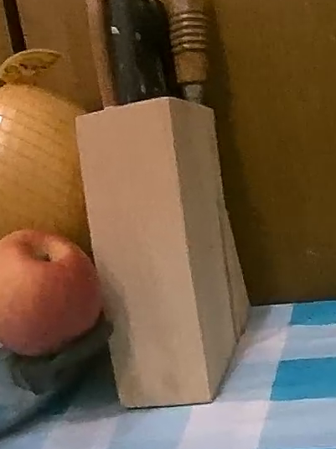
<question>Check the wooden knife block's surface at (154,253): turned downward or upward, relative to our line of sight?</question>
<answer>down</answer>
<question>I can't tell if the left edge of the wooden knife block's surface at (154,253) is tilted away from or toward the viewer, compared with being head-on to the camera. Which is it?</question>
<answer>away</answer>
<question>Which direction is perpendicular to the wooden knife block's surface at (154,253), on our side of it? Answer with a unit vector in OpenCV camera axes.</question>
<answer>[-0.31, 0.09, -0.95]</answer>
